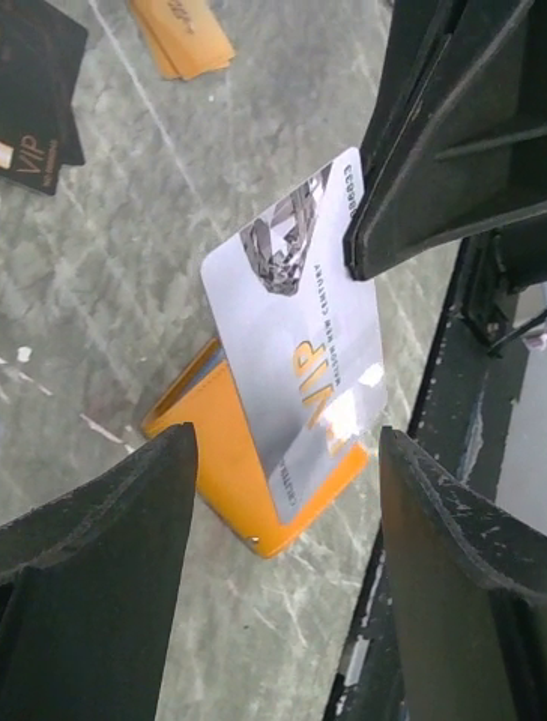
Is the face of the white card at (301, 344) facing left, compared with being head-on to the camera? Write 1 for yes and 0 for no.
0
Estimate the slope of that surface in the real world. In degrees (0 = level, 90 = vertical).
27°
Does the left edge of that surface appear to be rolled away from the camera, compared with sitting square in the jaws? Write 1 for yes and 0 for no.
0
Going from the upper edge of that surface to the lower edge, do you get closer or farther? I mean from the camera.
farther
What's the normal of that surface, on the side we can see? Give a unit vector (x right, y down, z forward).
[0.76, 0.27, -0.58]
